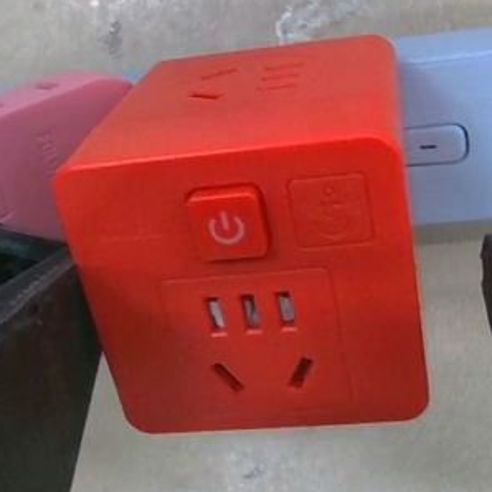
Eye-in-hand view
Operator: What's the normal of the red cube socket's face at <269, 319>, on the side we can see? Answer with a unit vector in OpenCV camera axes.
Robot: (-0.16, 0.51, -0.85)
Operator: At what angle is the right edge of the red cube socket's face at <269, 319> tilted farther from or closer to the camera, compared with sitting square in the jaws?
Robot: Closer by 5 degrees.
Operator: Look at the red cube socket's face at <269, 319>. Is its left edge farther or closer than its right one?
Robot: Farther.
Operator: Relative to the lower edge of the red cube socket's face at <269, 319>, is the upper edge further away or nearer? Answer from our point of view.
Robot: Nearer.
